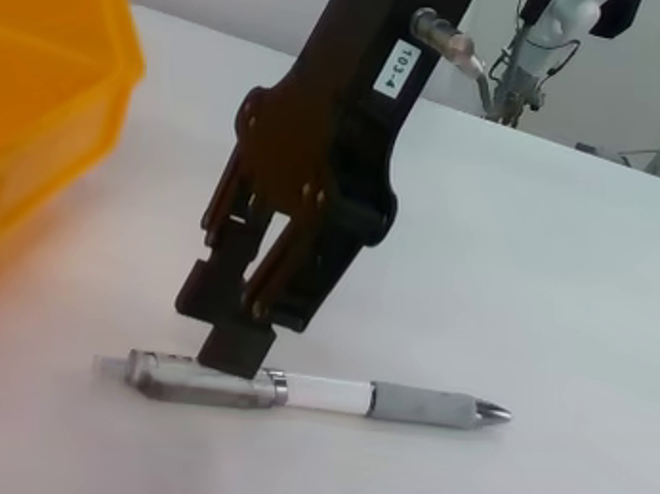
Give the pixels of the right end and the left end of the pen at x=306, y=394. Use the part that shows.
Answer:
x=510, y=416 and x=95, y=373
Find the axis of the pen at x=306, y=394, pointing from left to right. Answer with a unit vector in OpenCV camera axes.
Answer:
[0.95, 0.15, 0.26]
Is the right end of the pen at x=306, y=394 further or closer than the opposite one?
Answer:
Further
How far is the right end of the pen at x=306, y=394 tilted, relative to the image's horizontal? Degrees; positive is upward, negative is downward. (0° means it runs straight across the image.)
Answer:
-6
